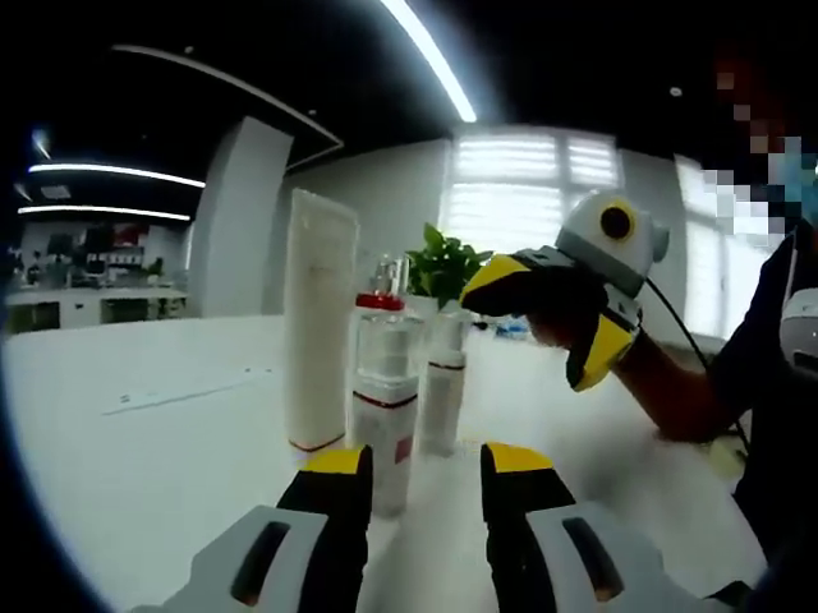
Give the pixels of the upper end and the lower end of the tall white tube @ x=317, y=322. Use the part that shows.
x=334, y=193 and x=316, y=451

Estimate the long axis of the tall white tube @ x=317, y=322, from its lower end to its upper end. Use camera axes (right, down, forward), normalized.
(0.09, -1.00, 0.01)

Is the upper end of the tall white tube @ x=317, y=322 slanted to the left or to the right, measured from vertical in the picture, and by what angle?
Right by 4 degrees.

